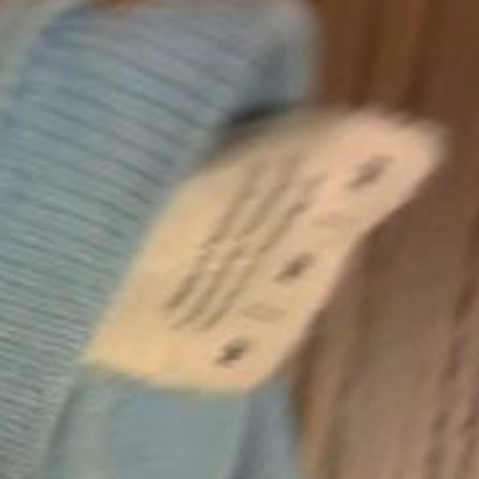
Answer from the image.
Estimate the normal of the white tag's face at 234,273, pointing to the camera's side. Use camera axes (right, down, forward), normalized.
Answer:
[0.42, 0.22, -0.88]
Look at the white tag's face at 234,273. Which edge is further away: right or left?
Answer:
the right edge
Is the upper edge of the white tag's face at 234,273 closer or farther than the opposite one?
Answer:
closer
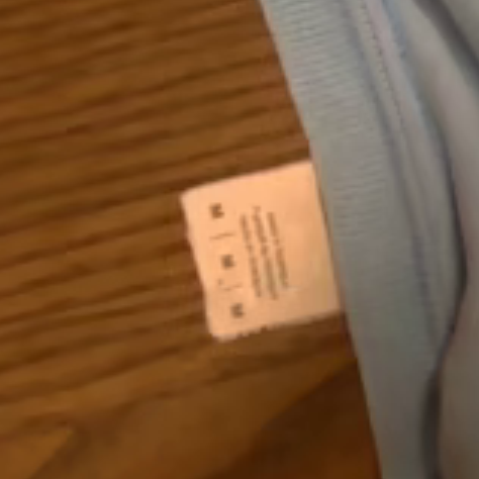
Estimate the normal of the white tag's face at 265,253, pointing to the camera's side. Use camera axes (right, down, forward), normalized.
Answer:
[-0.28, -0.16, -0.95]
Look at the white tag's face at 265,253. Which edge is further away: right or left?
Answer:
the left edge
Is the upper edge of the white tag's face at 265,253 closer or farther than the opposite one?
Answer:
farther
